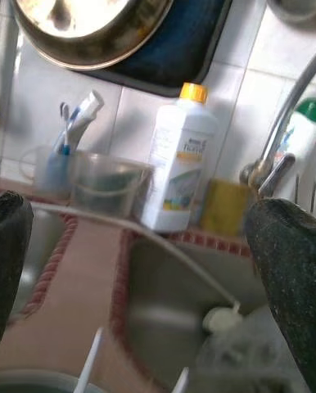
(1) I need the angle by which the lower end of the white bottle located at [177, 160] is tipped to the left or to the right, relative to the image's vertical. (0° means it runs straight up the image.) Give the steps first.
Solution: Ends: lower [163, 232]; upper [193, 83]
Result: 11 deg left
